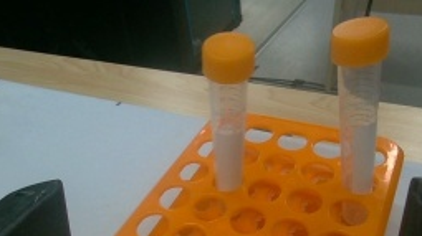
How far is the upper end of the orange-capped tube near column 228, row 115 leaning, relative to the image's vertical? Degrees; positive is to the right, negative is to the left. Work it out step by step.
Ends: upper column 228, row 33; lower column 229, row 190
Result: 0
